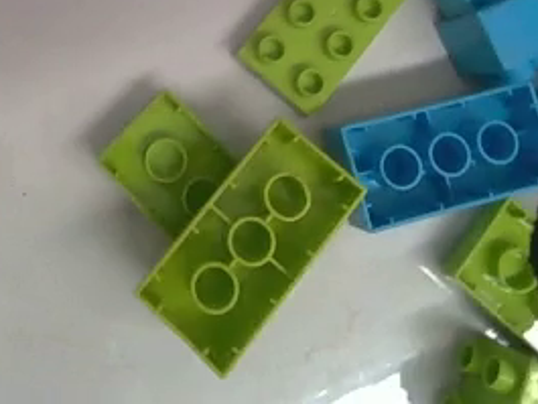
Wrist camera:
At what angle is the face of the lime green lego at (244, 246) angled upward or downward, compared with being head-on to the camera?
2 deg upward.
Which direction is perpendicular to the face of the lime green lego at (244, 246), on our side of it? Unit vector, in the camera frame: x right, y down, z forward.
x=0.03, y=-0.08, z=-1.00
